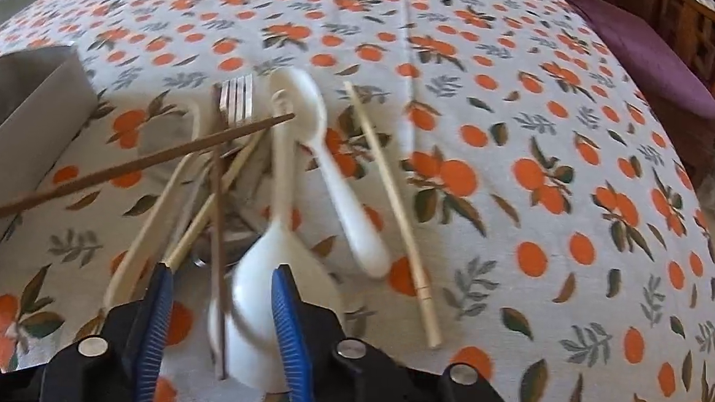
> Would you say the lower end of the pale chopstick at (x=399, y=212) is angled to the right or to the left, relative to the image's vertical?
Right
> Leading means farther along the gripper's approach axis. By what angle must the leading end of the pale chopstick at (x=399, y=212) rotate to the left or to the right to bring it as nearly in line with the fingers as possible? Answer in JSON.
{"turn": "left", "degrees": 1}
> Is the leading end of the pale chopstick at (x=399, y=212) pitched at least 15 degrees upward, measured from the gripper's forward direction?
Yes
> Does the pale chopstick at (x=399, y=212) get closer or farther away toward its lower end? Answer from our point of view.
Closer
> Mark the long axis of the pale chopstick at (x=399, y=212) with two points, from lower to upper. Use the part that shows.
(x=437, y=347) and (x=347, y=81)
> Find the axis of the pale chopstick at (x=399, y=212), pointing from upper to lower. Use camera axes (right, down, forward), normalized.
x=0.22, y=0.76, z=-0.61
